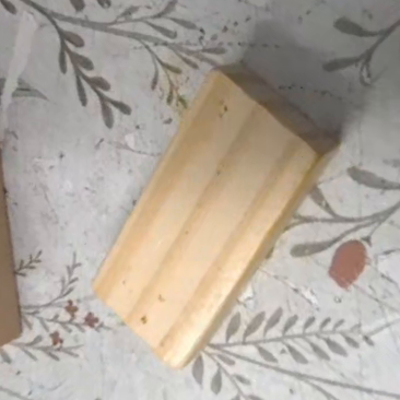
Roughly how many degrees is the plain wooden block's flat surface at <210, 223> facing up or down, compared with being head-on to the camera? 14° down.
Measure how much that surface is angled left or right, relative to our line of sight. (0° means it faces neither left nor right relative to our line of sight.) 26° left.
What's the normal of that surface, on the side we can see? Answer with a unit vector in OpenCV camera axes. [-0.45, 0.19, -0.87]
